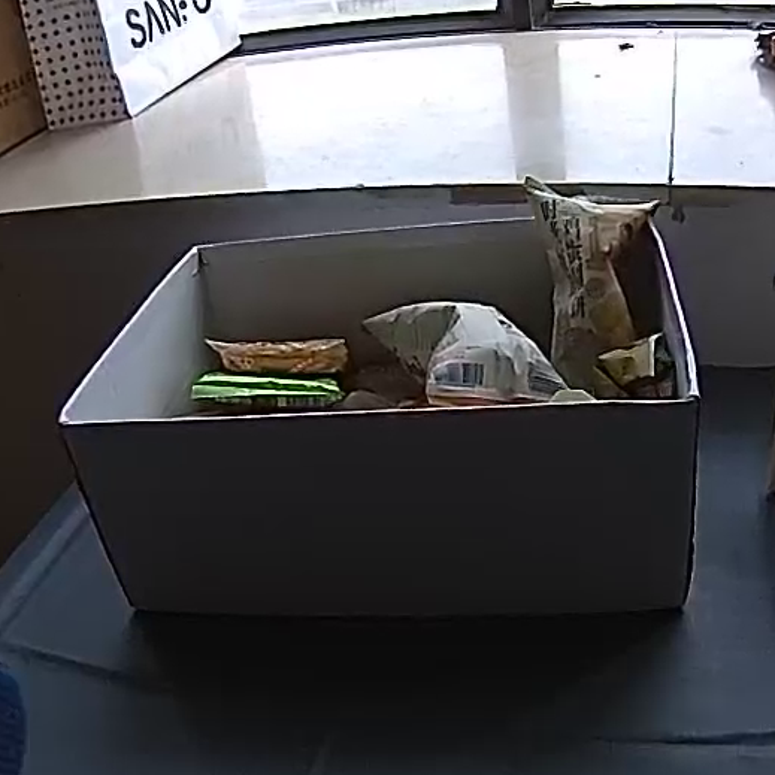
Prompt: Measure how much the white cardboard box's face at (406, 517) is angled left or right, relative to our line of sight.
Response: left by 10°

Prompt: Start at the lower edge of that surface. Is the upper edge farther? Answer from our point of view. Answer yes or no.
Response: no

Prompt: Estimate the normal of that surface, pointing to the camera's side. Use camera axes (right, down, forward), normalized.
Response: (-0.15, 0.52, -0.84)

